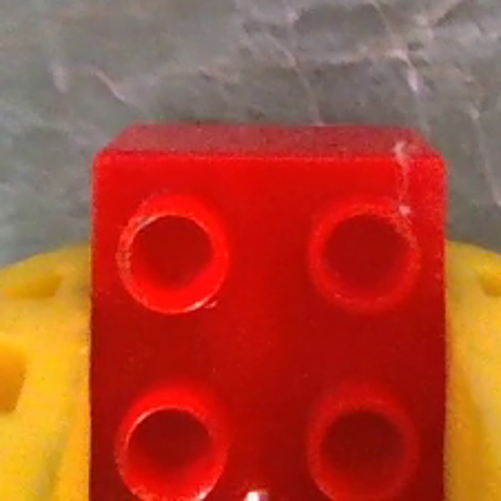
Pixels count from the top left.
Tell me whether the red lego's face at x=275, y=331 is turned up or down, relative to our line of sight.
down
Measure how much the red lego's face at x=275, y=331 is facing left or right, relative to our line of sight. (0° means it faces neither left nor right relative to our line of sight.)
left by 2°
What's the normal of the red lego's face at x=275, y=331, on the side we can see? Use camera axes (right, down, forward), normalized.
[-0.06, 0.26, -0.96]
